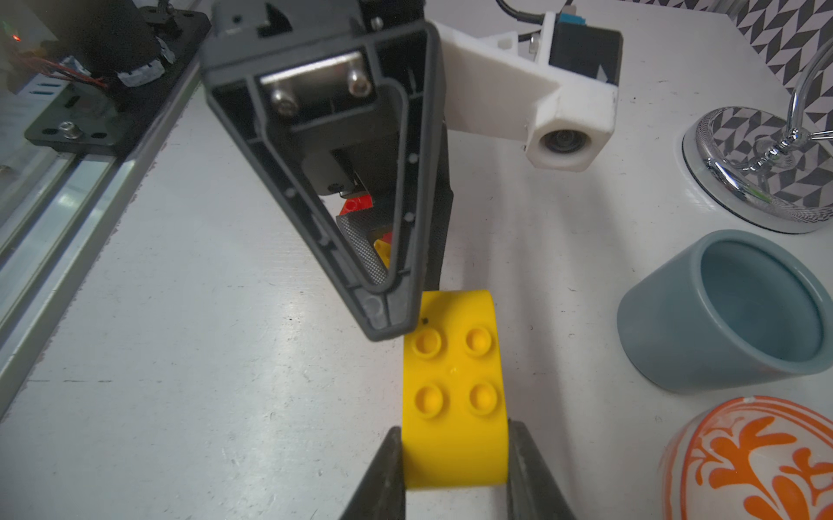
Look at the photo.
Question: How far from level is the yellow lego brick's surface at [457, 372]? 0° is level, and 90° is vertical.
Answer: 5°

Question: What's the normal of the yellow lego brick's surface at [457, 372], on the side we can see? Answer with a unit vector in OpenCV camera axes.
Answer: (-0.02, -0.45, -0.89)

